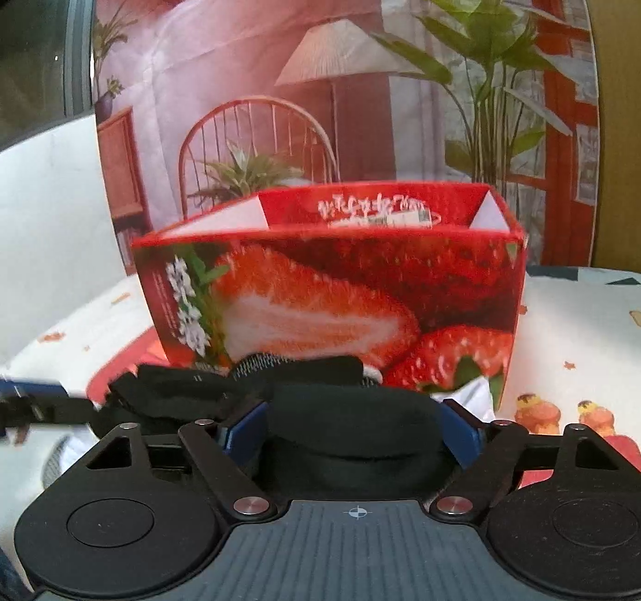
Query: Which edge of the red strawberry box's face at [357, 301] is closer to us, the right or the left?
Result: Right.
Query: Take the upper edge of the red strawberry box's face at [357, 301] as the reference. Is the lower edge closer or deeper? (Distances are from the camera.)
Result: Deeper.
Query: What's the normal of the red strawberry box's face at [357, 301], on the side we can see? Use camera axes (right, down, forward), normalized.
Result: (-0.37, 0.44, -0.82)
